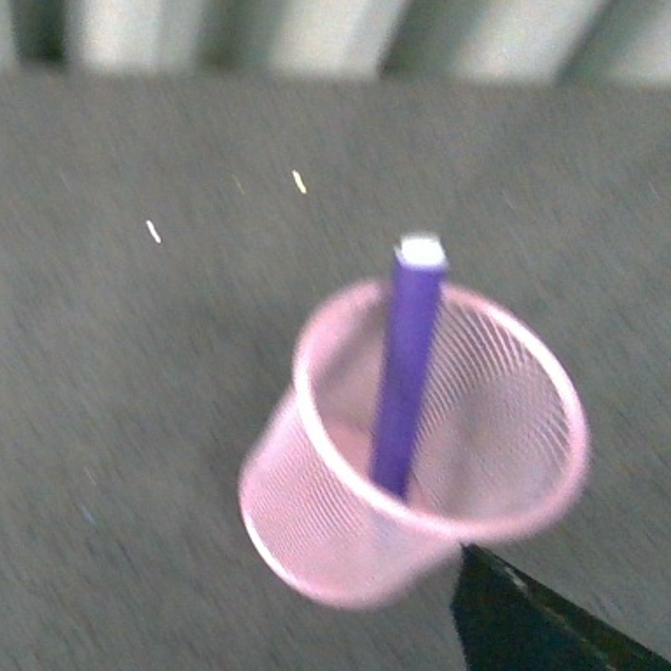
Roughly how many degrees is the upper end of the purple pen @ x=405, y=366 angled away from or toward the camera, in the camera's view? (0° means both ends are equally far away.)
Toward the camera by 27°
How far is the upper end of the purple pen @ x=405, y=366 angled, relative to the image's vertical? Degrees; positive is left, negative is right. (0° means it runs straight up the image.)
-8
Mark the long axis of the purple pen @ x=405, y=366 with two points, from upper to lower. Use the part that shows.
x=423, y=233 and x=386, y=495
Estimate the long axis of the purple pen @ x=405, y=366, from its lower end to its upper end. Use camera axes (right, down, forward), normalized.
[0.06, -0.91, -0.40]
